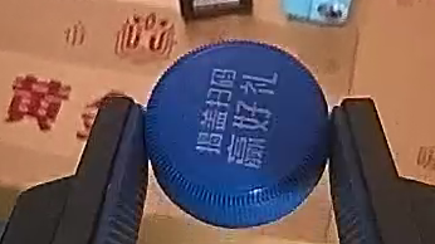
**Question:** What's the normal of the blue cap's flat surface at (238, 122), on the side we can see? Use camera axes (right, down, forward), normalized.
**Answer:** (-0.04, -0.38, -0.92)

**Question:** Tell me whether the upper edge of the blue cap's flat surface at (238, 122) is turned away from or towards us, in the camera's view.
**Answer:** Away from us

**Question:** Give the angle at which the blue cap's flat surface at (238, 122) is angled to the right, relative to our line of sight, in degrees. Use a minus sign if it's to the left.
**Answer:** -1

